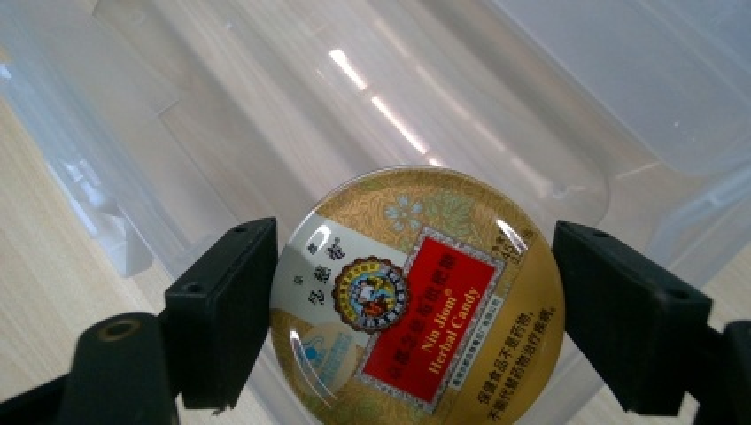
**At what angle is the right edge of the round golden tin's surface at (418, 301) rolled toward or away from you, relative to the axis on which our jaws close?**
Toward by 3°.

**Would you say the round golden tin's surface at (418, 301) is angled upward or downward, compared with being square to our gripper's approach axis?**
Up.

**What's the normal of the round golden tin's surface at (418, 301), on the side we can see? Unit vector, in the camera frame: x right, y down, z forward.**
(-0.04, -0.02, -1.00)

